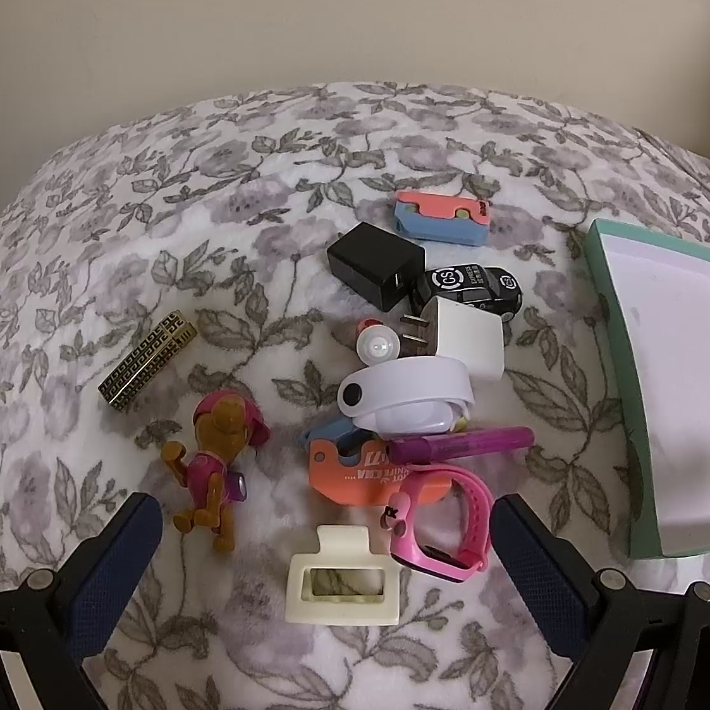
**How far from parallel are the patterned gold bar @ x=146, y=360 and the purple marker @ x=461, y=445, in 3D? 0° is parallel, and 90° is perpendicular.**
41°

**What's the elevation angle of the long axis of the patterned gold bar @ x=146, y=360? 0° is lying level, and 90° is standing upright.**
0°

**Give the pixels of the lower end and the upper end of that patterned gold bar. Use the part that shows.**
x=106, y=402 and x=188, y=319

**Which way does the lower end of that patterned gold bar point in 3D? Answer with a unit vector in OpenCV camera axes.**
[-0.66, 0.68, -0.31]

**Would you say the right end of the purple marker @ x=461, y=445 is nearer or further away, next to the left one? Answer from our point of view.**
further away

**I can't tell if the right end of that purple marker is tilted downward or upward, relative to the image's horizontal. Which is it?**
up

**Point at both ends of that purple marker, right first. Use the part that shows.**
x=533, y=433 and x=388, y=455

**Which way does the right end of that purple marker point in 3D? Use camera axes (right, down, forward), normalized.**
[0.95, -0.03, 0.30]

